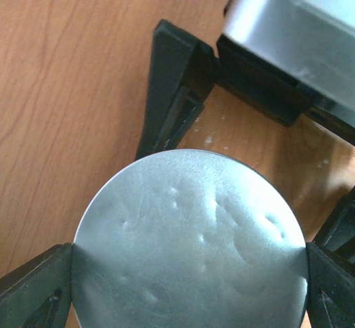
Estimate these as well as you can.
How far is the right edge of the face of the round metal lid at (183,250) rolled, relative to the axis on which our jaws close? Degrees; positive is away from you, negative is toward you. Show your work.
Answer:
Normal (right, down, forward): x=-0.09, y=-0.23, z=-0.97
Line between the fingertips: x=1.00, y=0.00, z=-0.04
Result: -3
